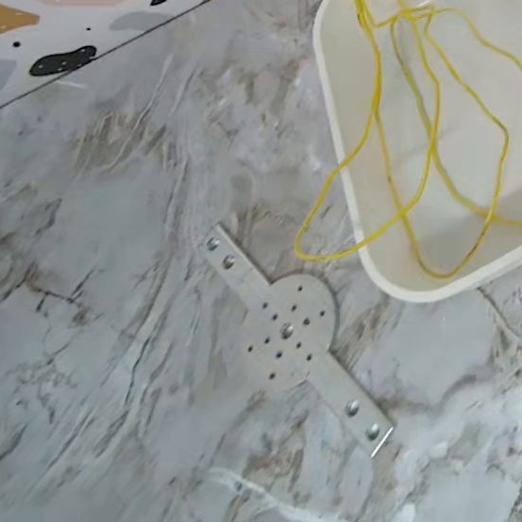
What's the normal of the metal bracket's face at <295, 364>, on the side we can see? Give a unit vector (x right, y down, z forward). (-0.54, -0.15, -0.83)
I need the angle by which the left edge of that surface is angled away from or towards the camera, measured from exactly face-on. away by 30°
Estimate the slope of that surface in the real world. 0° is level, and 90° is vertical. 3°
